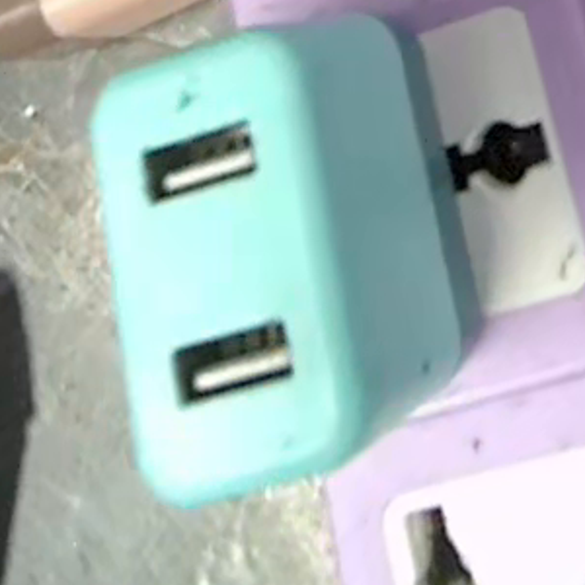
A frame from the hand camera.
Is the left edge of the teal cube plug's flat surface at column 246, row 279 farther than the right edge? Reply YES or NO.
YES

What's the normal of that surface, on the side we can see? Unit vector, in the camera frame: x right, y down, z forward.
(-0.38, 0.16, -0.91)

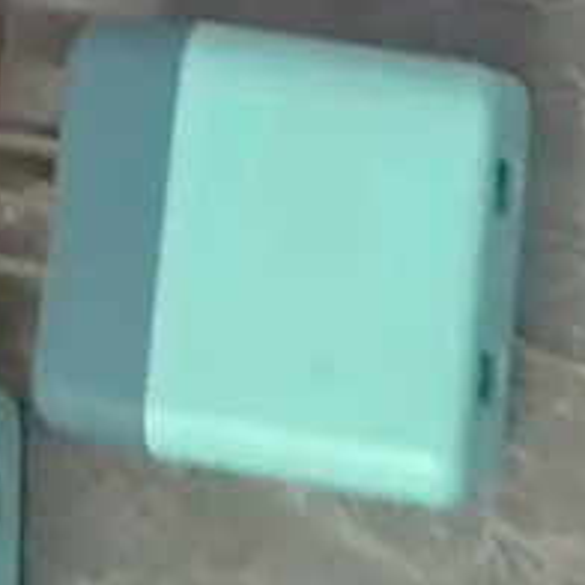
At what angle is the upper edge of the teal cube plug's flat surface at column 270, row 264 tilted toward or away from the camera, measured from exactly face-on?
Toward by 2°

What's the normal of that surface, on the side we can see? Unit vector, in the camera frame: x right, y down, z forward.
(-0.24, 0.05, -0.97)

